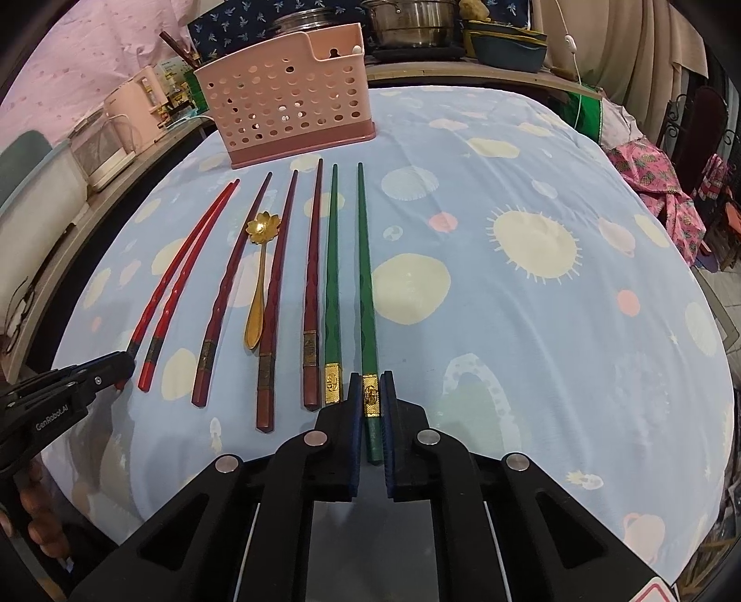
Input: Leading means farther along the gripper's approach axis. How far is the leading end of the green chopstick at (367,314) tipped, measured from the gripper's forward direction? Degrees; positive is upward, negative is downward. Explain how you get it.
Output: Ends: upper (360,163); lower (375,464)
Axis, lower to upper (right, down, forward): x=-0.05, y=-0.79, z=0.61
Fingers: x=0.00, y=-0.22, z=0.98
Result: 40
